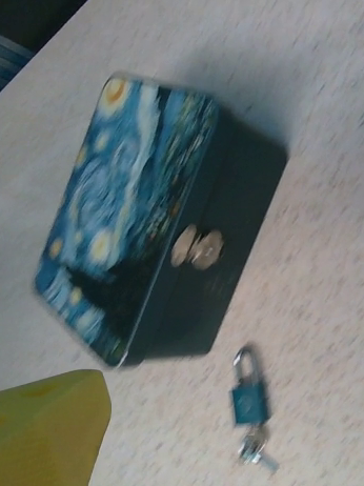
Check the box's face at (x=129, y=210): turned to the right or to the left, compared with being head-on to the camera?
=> to the left
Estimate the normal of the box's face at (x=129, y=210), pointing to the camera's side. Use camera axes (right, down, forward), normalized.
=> x=-0.73, y=-0.15, z=-0.66
